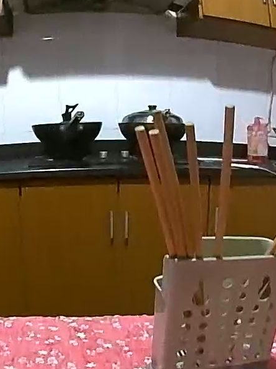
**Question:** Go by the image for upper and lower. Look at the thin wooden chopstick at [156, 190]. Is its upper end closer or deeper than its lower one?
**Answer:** Closer

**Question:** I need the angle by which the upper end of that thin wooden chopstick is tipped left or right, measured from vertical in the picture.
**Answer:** 14° left

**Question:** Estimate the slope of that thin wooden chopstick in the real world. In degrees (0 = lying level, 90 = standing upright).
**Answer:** 59°

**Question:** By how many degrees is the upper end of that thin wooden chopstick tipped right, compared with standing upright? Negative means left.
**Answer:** -14

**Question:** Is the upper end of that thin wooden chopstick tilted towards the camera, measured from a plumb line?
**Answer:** Yes

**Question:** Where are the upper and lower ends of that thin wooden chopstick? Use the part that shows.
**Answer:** [139, 125] and [172, 255]

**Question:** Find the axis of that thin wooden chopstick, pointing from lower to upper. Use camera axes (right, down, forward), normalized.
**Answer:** (-0.23, -0.81, -0.54)

